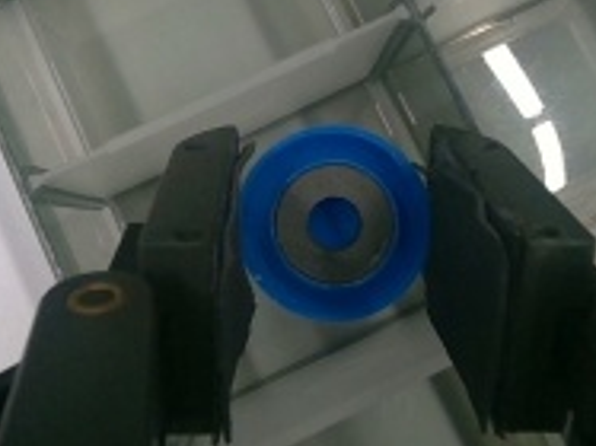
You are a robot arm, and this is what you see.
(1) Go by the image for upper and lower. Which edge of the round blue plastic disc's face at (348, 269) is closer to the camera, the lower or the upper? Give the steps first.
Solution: Normal (right, down, forward): (0.03, 0.12, -0.99)
Result: Upper
